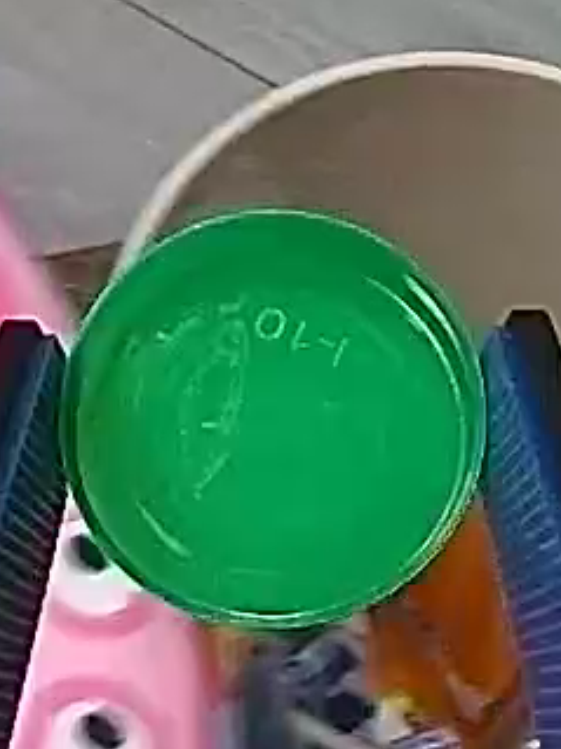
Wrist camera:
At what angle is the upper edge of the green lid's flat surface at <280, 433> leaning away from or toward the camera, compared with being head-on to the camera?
10° away from the camera.
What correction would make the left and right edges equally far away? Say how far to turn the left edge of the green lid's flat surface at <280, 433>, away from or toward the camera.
Turn it 4° toward the camera.
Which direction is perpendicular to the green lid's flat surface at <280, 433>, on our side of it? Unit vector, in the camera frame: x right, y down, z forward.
[-0.07, -0.22, -0.97]
